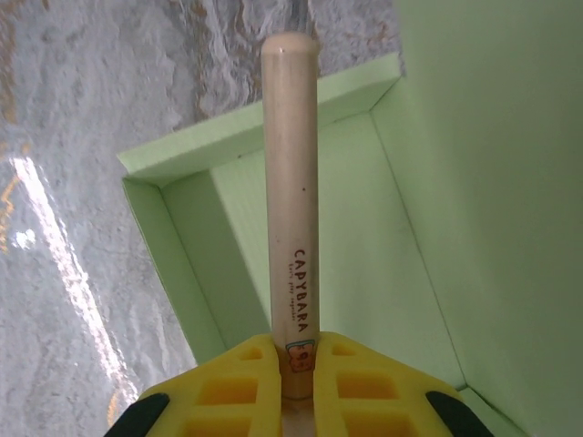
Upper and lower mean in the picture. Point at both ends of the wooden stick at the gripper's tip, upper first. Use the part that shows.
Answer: 289,32 and 298,399
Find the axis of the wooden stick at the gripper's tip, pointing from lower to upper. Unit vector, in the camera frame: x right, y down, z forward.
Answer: (-0.03, -0.96, -0.27)
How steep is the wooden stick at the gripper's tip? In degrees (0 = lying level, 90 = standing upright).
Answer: 12 degrees
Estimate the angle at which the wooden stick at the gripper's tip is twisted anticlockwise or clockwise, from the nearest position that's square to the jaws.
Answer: 0 degrees
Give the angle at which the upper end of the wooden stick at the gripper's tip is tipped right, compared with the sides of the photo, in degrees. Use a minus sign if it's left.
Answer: -1
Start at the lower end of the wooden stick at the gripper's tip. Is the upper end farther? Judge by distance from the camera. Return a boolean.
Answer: False
